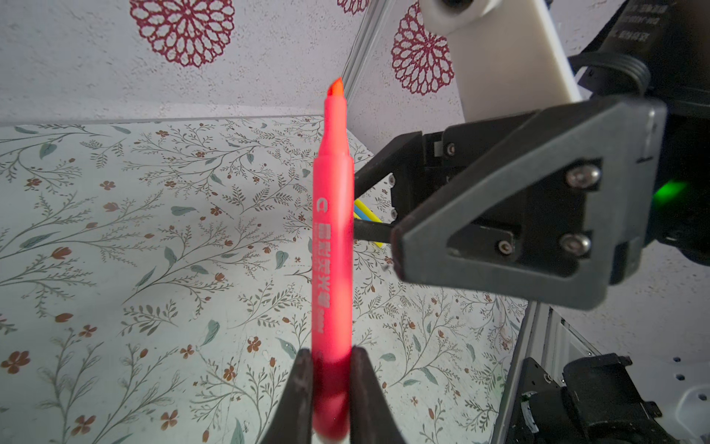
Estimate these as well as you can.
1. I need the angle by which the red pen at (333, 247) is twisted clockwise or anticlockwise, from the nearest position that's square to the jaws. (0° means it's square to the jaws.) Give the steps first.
Ends: upper (335, 78); lower (330, 440)
Axis, lower to upper (right, down, forward): (0.01, -1.00, 0.01)
Fingers: (-0.08, -0.46, 0.89)
Result: 1° clockwise
